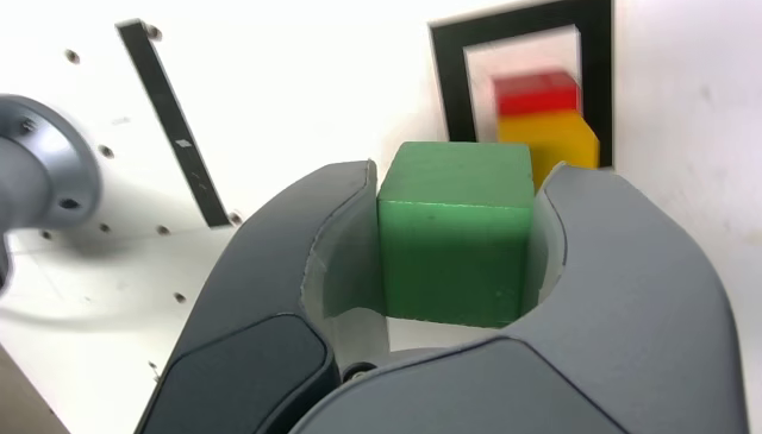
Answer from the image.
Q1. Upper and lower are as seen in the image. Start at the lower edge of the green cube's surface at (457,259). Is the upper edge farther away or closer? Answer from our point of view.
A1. closer

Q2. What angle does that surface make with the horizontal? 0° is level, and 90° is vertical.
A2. 5°

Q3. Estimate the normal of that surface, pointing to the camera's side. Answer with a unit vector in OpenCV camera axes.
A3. x=-0.22, y=0.46, z=-0.86

